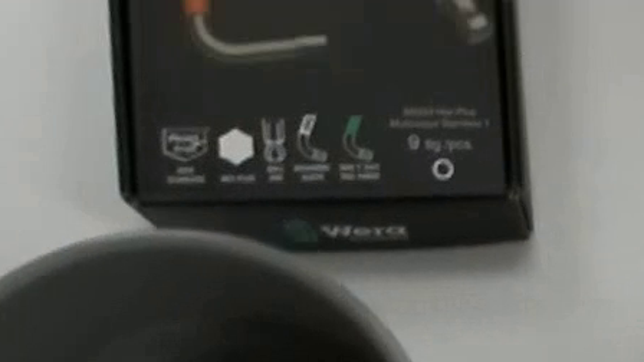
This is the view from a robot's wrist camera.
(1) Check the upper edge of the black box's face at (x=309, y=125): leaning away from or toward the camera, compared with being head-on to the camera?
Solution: Away from the camera
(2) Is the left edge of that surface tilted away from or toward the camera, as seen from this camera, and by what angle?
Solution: 15° away from the camera
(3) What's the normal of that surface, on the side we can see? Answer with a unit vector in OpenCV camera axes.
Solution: x=-0.24, y=-0.34, z=-0.91
